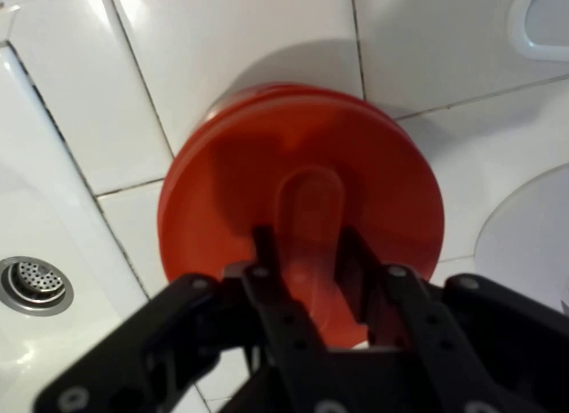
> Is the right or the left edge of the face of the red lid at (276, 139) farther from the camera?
the right edge
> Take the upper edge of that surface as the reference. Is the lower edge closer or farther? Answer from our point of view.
farther
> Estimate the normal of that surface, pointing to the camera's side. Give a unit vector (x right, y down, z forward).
x=0.15, y=0.40, z=-0.90
